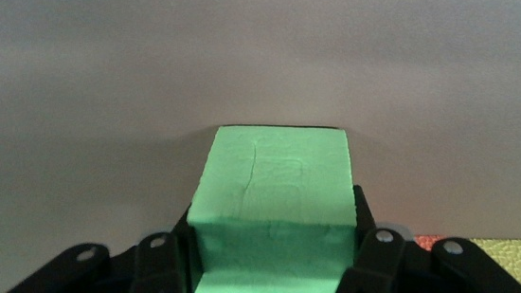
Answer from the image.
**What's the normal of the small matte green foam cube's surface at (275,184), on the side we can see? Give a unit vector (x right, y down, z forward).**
[0.00, -0.82, -0.57]

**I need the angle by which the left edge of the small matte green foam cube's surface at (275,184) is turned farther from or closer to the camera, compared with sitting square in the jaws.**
Closer to the camera by 4 deg.

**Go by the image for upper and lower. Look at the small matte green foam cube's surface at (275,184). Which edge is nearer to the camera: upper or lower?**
The lower edge.

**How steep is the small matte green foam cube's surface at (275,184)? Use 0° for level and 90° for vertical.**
87 deg.

